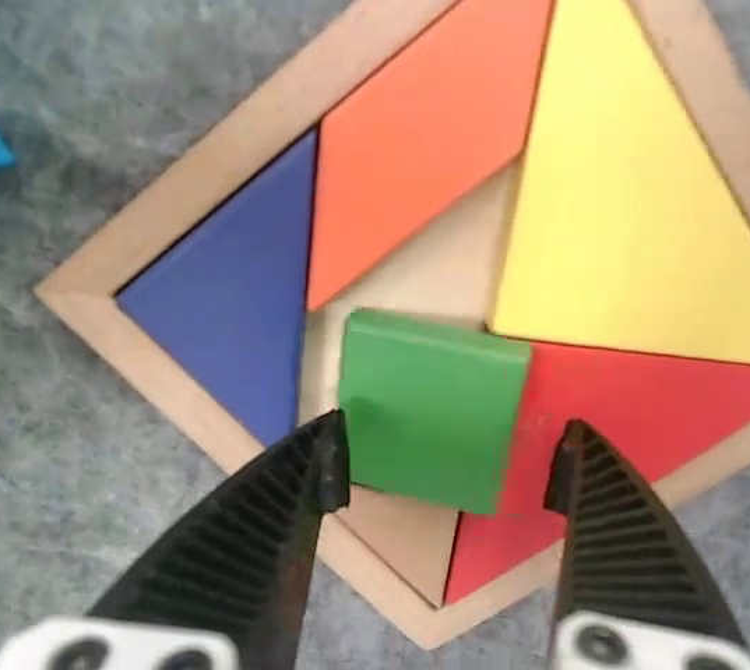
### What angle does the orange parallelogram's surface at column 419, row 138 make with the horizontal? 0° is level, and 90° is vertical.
1°

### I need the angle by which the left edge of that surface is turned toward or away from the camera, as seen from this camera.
toward by 4°

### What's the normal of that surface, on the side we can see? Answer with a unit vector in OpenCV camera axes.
x=0.00, y=0.35, z=-0.93

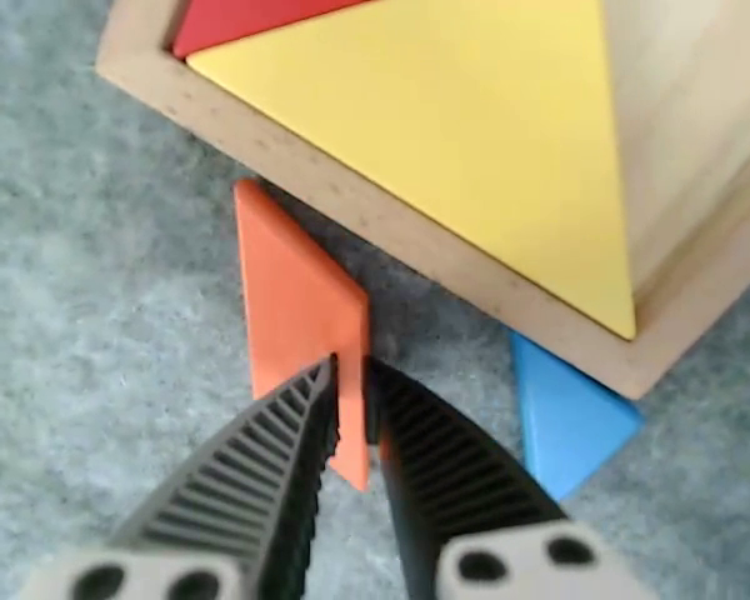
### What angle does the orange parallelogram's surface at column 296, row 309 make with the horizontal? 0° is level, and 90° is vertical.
18°

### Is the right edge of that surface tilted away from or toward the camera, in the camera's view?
toward

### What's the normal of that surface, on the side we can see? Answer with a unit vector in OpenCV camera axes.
x=-0.42, y=0.43, z=-0.80

